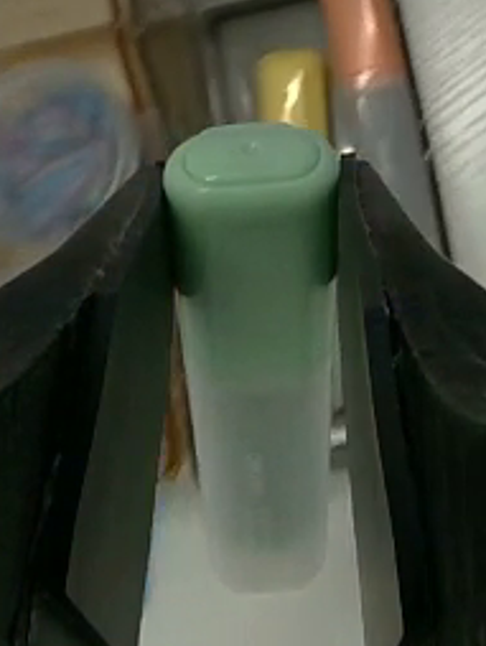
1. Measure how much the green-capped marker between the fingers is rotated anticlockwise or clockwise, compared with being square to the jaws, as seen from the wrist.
Anticlockwise by 1°.
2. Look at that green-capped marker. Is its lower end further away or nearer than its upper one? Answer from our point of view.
Further away.
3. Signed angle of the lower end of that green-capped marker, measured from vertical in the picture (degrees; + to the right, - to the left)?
3
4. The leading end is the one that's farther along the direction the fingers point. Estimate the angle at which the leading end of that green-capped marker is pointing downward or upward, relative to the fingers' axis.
Up by 71°.
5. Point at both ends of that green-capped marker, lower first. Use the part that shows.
column 270, row 591 and column 242, row 123
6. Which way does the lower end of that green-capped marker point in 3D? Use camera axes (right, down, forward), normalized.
[0.05, 0.69, 0.72]
